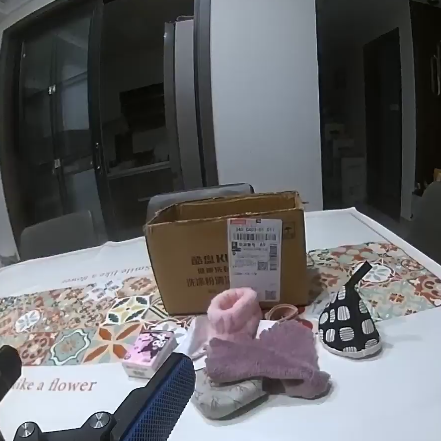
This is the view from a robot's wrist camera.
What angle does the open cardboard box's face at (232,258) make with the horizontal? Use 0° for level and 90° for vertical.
89°
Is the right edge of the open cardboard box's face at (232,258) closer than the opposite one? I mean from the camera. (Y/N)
Y
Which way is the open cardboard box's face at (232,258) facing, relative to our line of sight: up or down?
down
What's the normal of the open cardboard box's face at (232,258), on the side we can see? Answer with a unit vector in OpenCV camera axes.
(-0.18, 0.28, -0.94)
